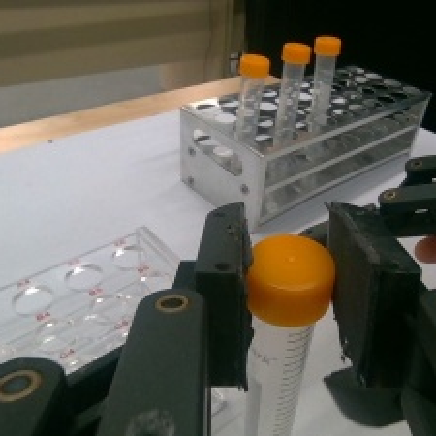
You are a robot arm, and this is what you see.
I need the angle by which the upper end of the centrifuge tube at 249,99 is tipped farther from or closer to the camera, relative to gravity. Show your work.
Ends: upper 256,54; lower 243,140
Axis, lower to upper (right, down, forward): x=0.09, y=-0.78, z=-0.62
Up: x=0.04, y=-0.80, z=-0.60
Result: closer by 1°

